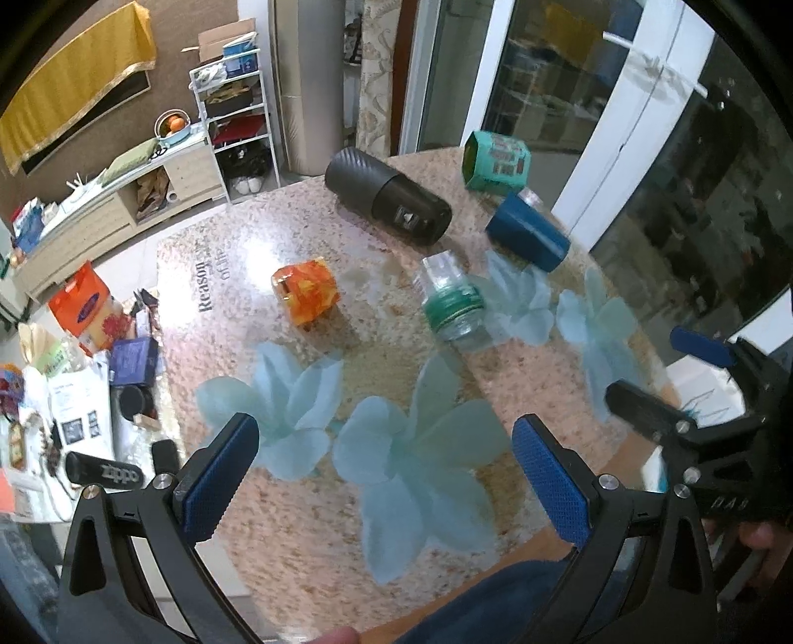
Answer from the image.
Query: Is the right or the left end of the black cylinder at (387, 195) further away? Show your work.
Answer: Ends: left (329, 162); right (443, 233)
Axis, right to left (right, down, forward): x=-0.78, y=-0.62, z=0.13
Result: The left end.
